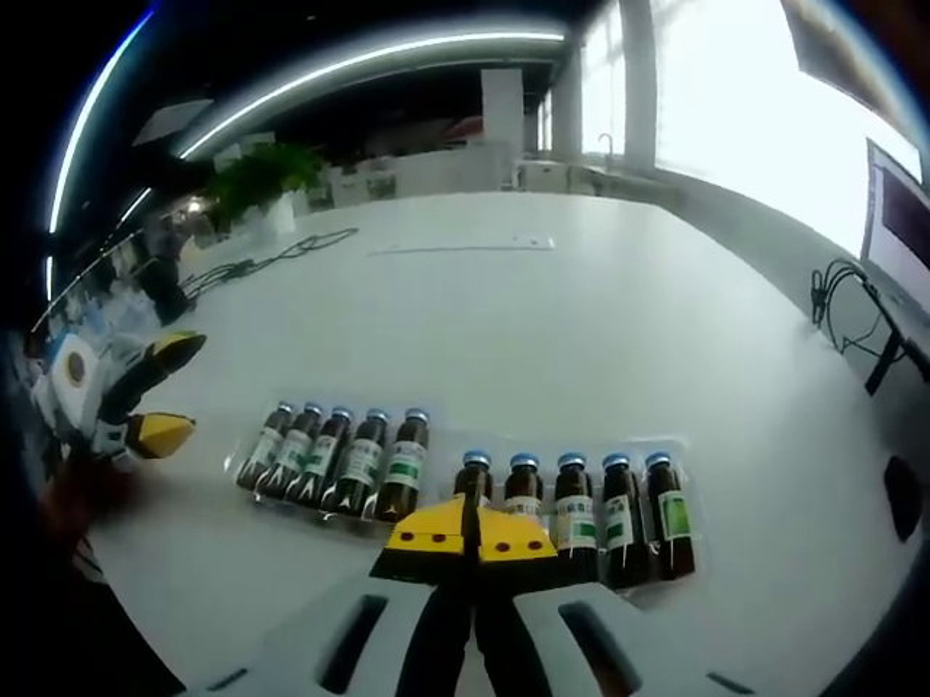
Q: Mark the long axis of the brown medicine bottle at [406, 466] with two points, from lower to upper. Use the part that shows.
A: [392, 522] and [421, 409]
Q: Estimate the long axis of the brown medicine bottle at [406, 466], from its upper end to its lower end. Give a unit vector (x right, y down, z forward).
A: x=-0.11, y=0.59, z=-0.80
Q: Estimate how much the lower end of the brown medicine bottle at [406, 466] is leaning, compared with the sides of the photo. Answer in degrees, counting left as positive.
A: 14
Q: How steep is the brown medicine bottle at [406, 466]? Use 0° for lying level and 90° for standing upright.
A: 1 degree
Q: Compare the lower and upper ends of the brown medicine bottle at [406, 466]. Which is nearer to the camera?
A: the lower end
